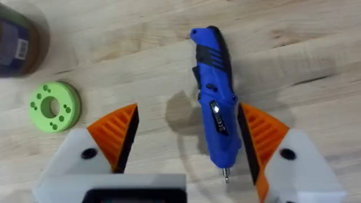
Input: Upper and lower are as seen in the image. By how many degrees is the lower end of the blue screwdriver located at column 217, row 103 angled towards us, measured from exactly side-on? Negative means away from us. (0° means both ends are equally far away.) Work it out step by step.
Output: Ends: lower column 227, row 183; upper column 207, row 25
Axis, upper to lower (right, down, forward): x=0.11, y=0.99, z=-0.06
Result: 2
